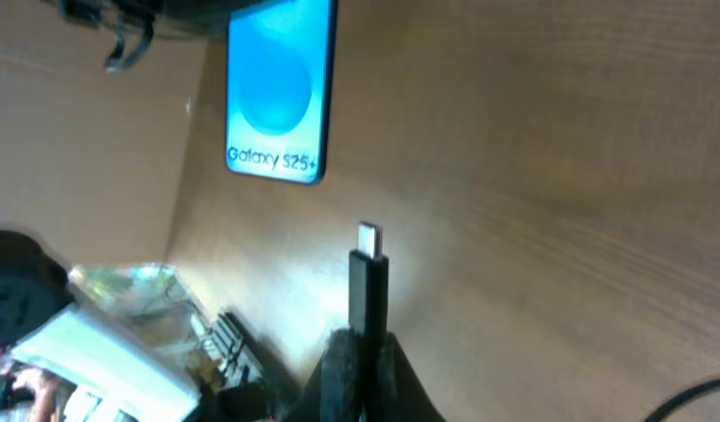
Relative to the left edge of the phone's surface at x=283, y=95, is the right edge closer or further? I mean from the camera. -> closer
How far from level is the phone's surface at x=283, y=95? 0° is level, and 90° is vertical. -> 25 degrees
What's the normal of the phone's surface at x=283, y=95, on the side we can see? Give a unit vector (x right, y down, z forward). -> [-0.42, 0.19, -0.89]
